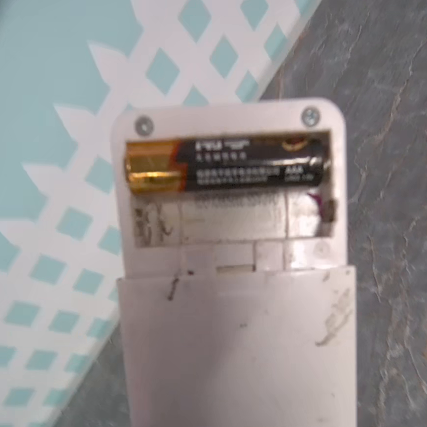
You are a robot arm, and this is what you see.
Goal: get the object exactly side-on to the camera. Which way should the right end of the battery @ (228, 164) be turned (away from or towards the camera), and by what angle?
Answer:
turn it 1° away from the camera
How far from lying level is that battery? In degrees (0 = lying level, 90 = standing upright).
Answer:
32°
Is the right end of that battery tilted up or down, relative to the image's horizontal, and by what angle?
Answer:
3° up
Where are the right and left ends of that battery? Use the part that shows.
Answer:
(330, 158) and (125, 169)
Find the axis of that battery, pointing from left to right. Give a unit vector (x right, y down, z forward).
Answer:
(1.00, -0.06, -0.07)
